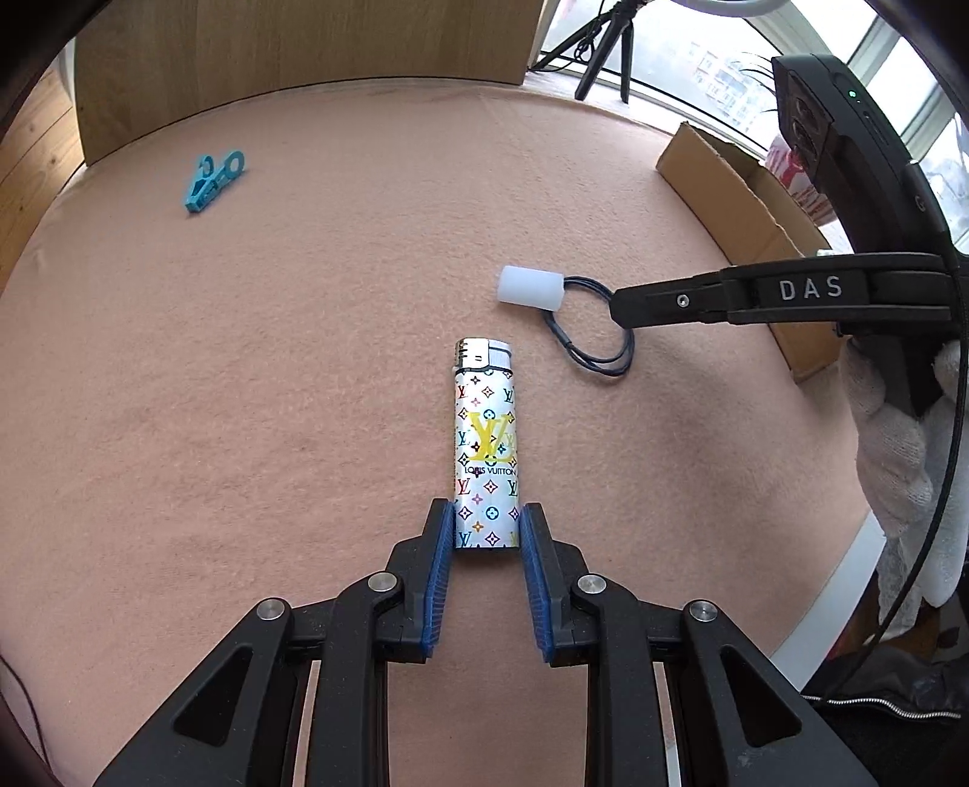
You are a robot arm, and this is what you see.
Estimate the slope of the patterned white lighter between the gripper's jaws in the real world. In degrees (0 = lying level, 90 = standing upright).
8 degrees
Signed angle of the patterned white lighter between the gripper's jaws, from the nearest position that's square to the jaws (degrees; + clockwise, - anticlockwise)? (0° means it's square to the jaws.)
-4
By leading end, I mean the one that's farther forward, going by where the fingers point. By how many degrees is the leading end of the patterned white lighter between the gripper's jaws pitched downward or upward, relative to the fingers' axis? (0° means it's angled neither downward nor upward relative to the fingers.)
up by 46 degrees
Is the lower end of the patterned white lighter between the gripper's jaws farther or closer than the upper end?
closer
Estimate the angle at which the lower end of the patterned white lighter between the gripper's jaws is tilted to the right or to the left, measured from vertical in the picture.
right by 3 degrees
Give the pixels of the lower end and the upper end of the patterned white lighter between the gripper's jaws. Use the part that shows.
491,548 and 480,338
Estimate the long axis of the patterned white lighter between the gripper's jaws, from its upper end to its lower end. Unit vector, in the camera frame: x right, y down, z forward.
[0.04, 0.85, -0.52]
